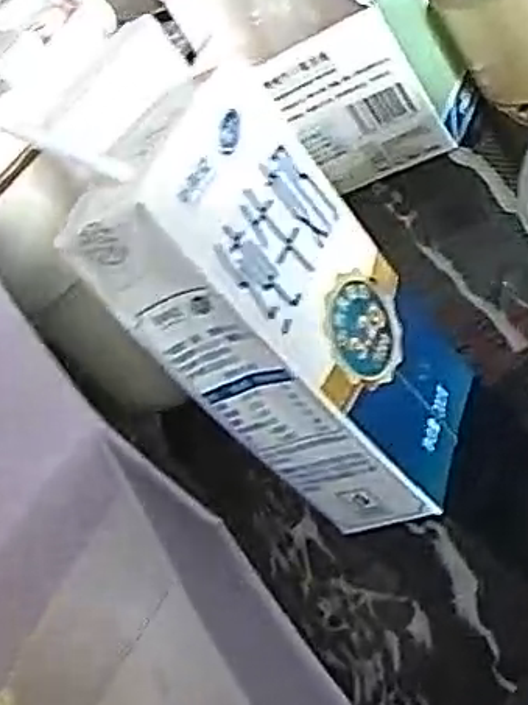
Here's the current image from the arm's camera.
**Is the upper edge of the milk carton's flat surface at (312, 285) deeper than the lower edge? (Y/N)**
Y

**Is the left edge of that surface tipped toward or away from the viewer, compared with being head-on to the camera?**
toward

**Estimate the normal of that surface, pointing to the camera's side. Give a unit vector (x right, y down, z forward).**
[0.66, -0.18, -0.73]

